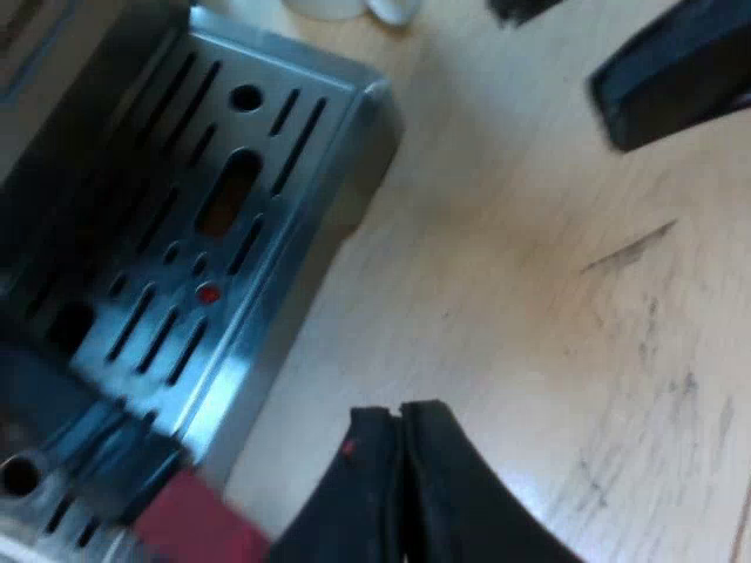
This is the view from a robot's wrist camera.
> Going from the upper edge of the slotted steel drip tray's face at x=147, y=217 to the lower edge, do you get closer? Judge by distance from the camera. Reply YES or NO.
YES
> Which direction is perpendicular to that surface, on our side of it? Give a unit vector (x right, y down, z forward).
(-0.03, -0.39, -0.92)
